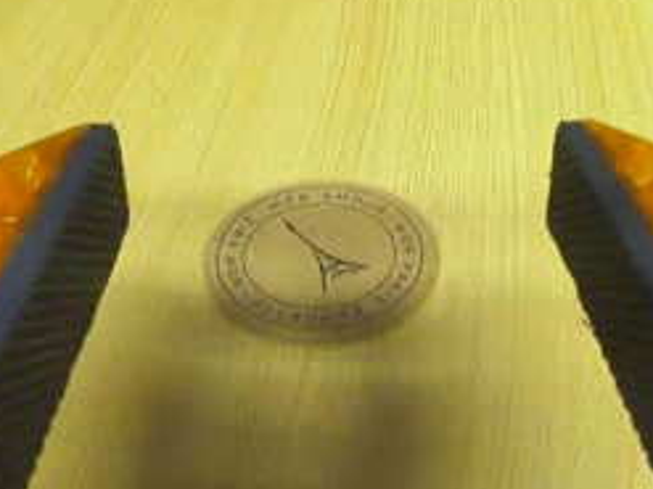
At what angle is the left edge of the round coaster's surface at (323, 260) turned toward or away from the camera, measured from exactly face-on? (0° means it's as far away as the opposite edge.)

away by 3°

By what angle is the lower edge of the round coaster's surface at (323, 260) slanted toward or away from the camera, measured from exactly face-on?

toward by 29°

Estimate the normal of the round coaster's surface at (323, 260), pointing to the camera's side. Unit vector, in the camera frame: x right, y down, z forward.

[-0.04, -0.51, -0.86]

